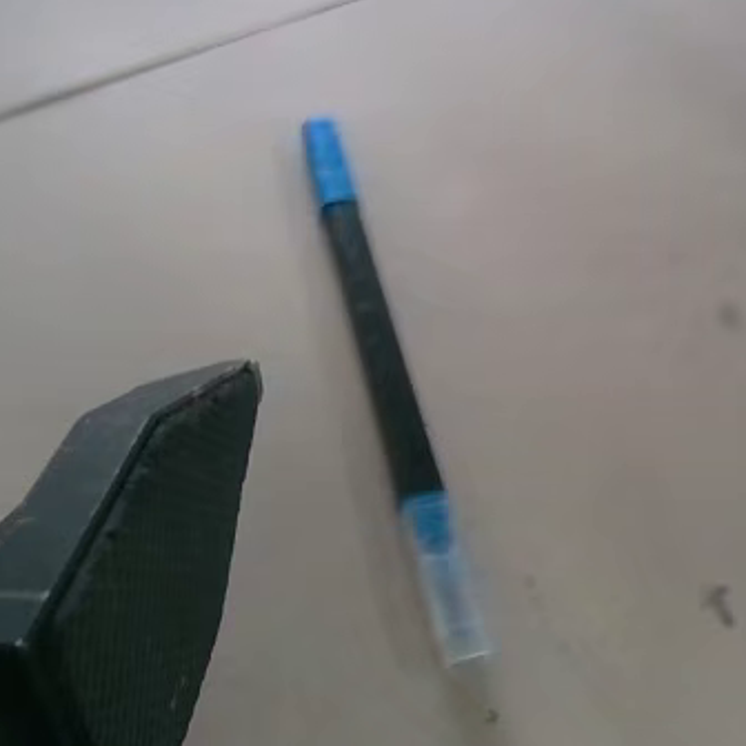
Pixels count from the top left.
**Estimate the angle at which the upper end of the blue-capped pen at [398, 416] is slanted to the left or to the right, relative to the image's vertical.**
left by 16°

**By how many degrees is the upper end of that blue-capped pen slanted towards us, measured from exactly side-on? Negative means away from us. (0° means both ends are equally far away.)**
-31

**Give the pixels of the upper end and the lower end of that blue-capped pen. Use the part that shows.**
[315, 119] and [486, 720]

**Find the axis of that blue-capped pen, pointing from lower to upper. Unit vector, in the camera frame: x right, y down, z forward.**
x=-0.23, y=-0.83, z=0.51

